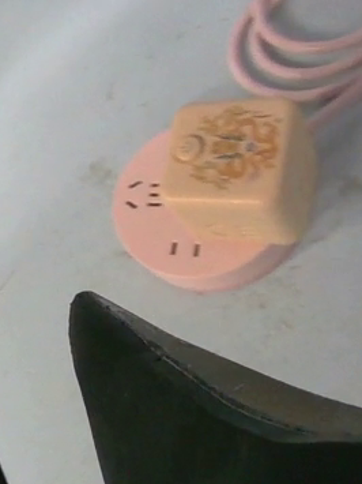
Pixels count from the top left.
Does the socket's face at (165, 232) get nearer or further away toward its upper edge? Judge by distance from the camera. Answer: further away
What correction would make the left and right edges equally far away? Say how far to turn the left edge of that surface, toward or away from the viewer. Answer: turn it toward the viewer by 19°
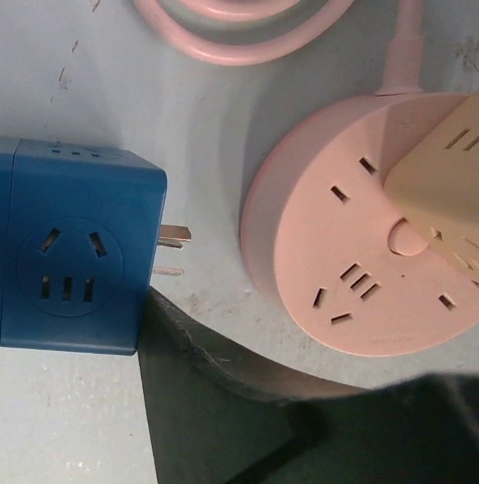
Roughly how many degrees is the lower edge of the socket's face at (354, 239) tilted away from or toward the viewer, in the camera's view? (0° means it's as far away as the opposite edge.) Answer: away from the viewer by 21°
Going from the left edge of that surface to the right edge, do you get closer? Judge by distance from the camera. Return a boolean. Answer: false
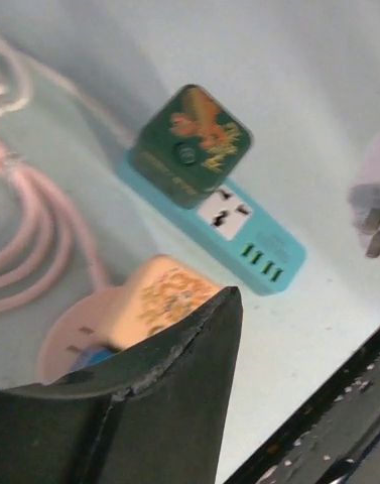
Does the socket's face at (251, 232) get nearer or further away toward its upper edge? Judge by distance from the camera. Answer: further away
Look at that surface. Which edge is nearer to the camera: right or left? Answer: the left edge
